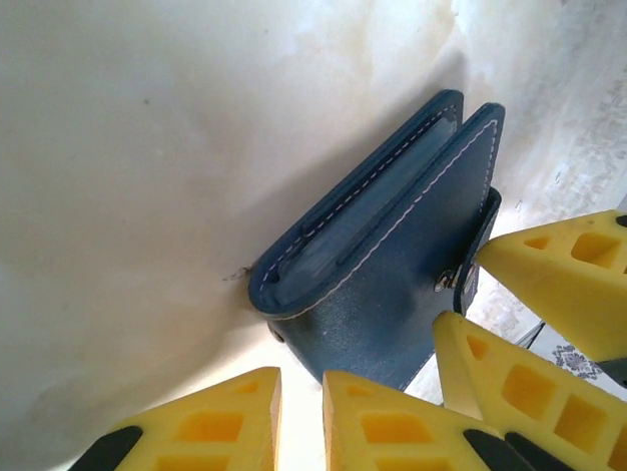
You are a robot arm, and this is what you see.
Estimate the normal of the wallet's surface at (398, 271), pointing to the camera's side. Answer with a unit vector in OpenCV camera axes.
[0.67, 0.46, -0.58]
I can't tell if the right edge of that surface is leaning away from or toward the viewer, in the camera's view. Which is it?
Away.
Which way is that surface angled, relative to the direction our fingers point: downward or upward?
Down.
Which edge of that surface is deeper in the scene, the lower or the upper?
Lower.
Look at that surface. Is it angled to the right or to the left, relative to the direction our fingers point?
Right.
